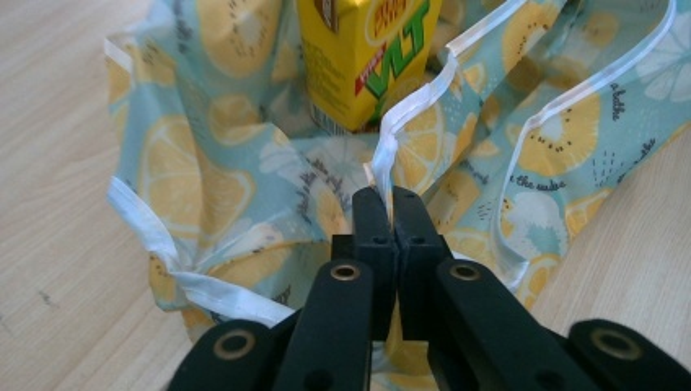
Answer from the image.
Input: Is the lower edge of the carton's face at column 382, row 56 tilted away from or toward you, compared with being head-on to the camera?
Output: Away from me.
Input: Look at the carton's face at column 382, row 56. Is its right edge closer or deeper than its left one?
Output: Deeper.
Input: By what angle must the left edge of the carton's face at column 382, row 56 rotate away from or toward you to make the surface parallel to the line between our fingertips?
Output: Turn it away from me by 46°.
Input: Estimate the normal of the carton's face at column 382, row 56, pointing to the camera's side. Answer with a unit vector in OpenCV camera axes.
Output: x=0.72, y=0.62, z=-0.33
